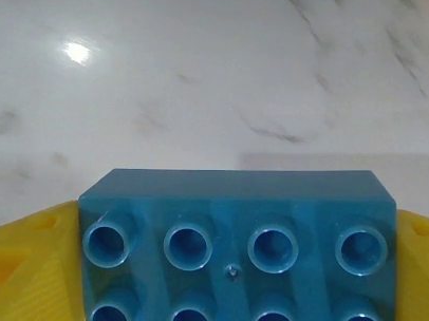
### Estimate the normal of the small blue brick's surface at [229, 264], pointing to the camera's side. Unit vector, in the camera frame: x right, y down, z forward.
(-0.11, 0.21, -0.97)

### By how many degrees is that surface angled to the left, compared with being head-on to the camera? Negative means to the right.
4

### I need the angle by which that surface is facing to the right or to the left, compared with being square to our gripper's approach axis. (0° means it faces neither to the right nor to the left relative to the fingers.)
3° to the left

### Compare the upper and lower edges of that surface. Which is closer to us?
the upper edge

